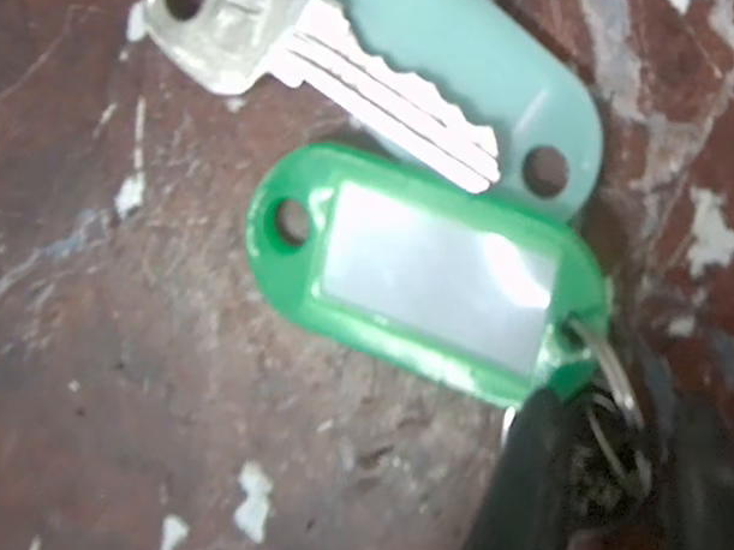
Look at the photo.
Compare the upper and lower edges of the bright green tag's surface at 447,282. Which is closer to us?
upper
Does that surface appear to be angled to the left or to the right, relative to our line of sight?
left
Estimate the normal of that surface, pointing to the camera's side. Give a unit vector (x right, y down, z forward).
(-0.42, 0.27, -0.87)
